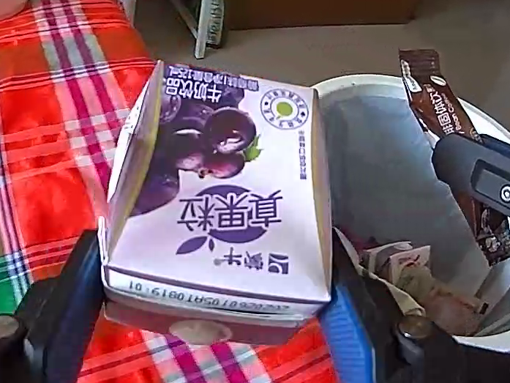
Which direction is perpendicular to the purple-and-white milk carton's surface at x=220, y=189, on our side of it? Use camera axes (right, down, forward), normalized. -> [0.19, -0.49, -0.85]
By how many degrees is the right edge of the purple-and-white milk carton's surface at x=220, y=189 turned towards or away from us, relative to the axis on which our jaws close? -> 5° away from us
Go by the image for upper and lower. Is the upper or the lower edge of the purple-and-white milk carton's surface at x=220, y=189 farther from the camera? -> the upper edge
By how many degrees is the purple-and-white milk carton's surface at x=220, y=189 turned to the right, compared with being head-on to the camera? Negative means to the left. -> 8
